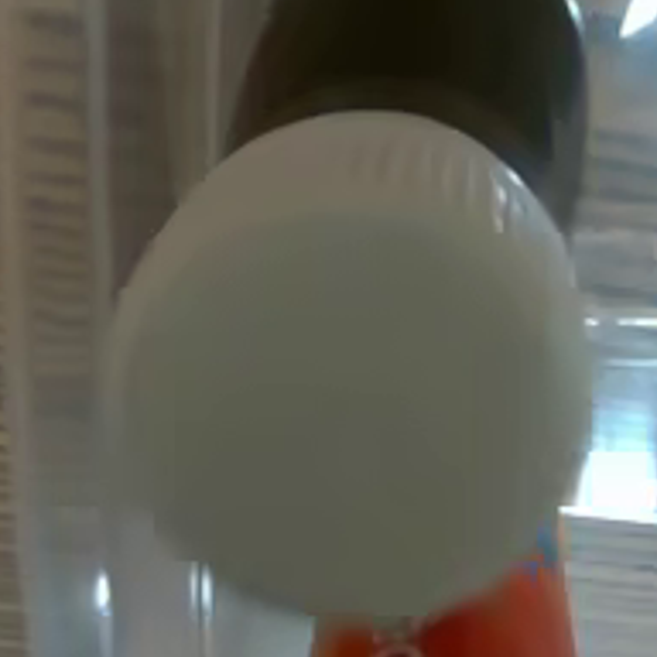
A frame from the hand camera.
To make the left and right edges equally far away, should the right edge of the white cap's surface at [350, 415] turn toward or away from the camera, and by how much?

Turn it 5 degrees away from the camera

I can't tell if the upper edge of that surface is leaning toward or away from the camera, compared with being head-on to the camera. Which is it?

Toward

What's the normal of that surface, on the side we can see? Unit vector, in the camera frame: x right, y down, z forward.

(-0.10, 0.35, -0.93)

